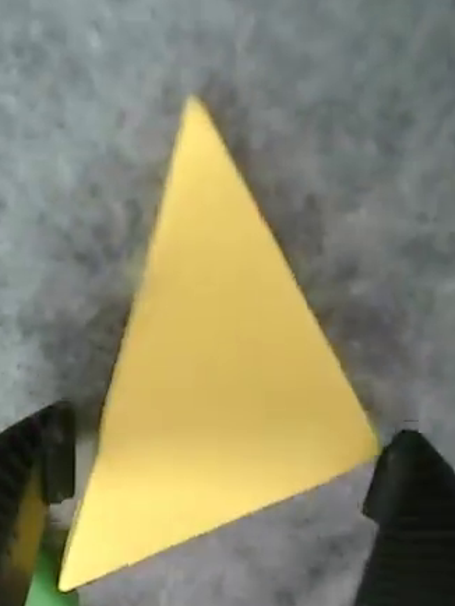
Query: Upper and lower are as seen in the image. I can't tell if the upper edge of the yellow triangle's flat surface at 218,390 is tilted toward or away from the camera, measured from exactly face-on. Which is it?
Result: toward the camera
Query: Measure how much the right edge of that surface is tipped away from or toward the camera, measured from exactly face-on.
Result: away from the camera by 10 degrees
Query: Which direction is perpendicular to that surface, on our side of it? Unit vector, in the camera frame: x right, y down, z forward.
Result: [0.17, 0.33, -0.93]
